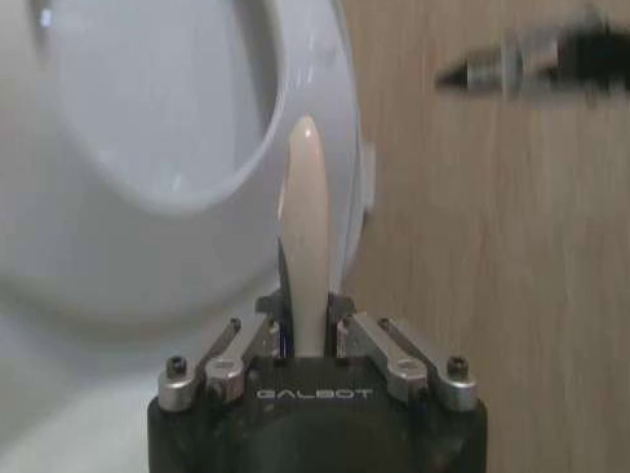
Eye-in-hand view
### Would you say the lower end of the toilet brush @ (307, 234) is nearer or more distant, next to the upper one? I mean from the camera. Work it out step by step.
Ends: lower (308, 357); upper (306, 116)
Axis, upper to lower (right, down, forward): [0.02, 0.98, -0.19]
Result: Nearer

